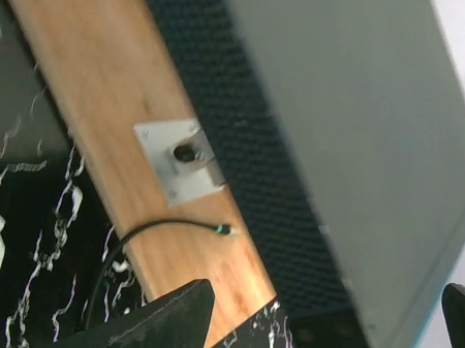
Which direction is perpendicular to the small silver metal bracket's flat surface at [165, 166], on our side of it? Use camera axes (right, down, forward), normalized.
(0.69, -0.33, -0.64)
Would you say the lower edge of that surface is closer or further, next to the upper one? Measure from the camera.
Closer.
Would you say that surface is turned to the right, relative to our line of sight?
Yes.
